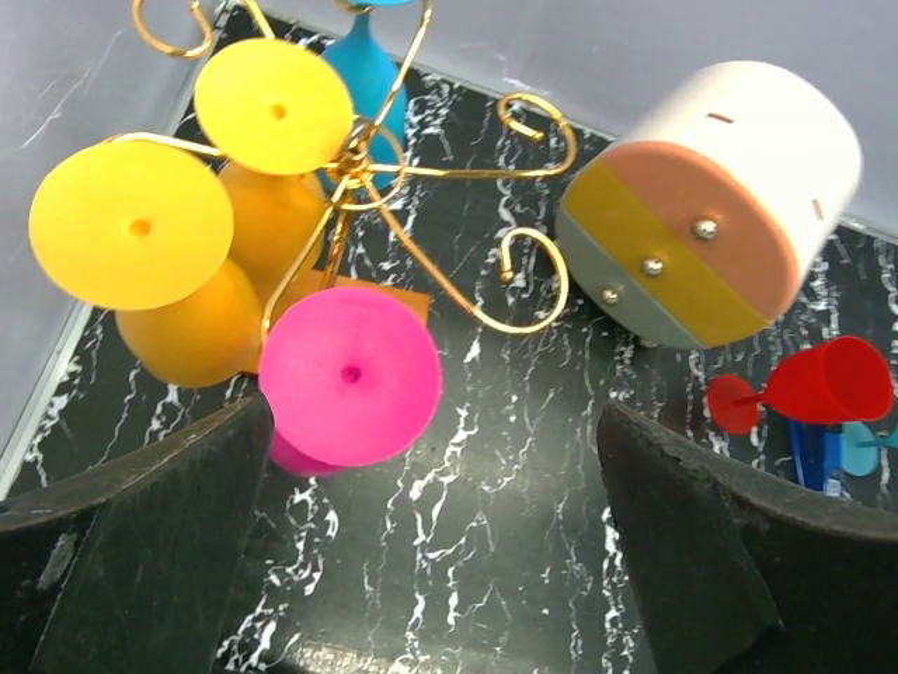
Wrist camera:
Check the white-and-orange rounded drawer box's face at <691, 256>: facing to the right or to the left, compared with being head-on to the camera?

To the left

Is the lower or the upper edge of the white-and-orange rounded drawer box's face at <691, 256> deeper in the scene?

The lower edge

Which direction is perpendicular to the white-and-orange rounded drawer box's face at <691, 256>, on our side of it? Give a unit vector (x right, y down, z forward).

(-0.64, 0.63, -0.44)

